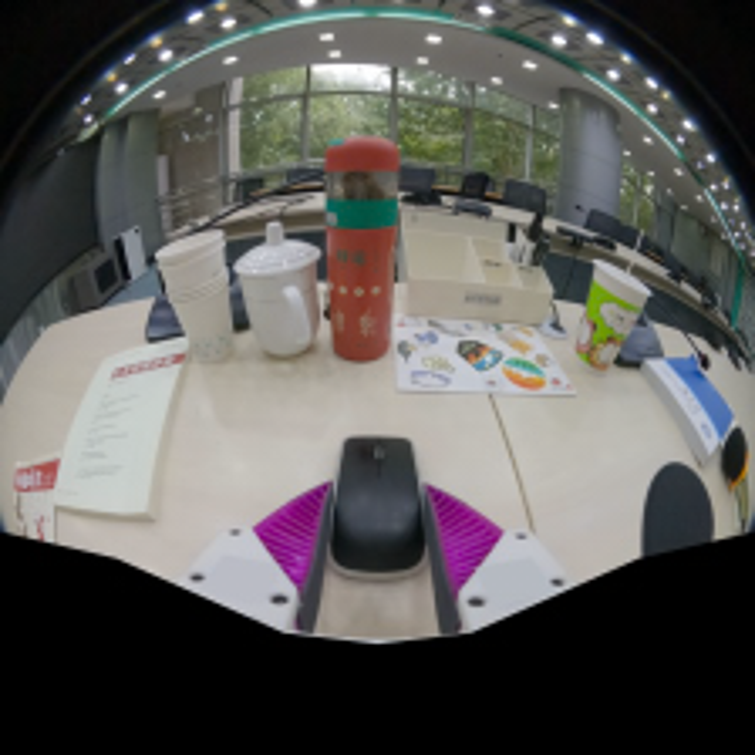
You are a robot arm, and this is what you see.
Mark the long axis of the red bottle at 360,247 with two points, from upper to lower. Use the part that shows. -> 361,139 and 361,359
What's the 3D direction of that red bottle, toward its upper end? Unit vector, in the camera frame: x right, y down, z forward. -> [0.02, -0.79, -0.61]
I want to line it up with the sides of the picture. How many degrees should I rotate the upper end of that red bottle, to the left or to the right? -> 0°.
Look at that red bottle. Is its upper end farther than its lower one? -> No.
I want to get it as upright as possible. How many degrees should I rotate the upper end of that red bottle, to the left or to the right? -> 0°.
